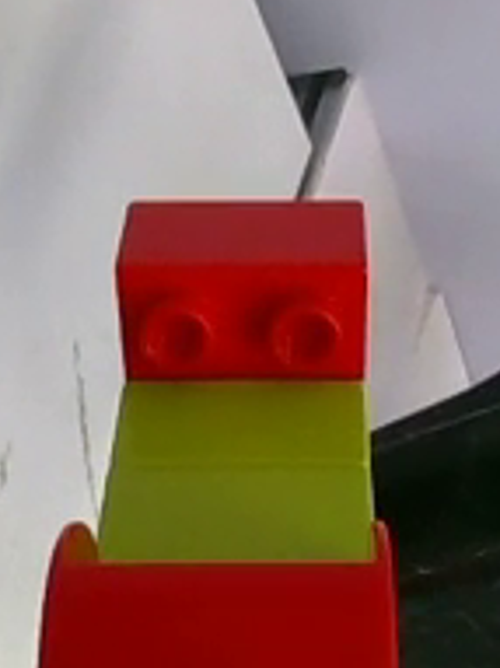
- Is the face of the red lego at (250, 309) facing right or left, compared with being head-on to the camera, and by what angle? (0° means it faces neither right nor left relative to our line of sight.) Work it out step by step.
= Normal (right, down, forward): [-0.09, 0.32, -0.94]
Result: left by 5°
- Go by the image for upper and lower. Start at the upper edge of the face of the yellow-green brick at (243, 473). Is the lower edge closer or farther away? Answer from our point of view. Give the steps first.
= Normal (right, down, forward): [-0.04, -0.86, -0.51]
Result: closer
